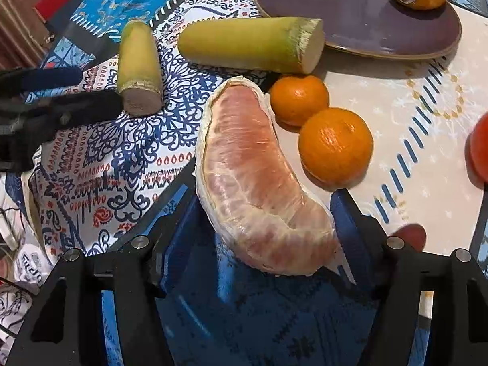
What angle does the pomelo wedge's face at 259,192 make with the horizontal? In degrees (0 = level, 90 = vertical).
18°
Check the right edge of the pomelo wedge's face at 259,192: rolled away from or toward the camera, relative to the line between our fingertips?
away
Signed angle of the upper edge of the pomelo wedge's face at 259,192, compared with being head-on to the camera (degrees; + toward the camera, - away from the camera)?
-18
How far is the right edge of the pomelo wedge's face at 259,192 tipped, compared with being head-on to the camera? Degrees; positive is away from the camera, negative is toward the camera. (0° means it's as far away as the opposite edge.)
13
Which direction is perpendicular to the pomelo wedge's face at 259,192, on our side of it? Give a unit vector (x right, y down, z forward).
x=0.16, y=-0.33, z=-0.93
